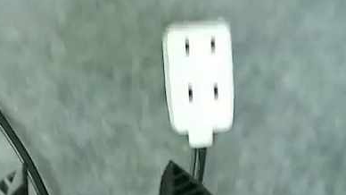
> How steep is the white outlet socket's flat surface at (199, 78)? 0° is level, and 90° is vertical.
9°
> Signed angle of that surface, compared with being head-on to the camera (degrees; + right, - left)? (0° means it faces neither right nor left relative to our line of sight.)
13
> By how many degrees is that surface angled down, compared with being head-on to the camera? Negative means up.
4
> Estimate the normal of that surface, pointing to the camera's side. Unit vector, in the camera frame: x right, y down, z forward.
x=0.16, y=0.11, z=-0.98
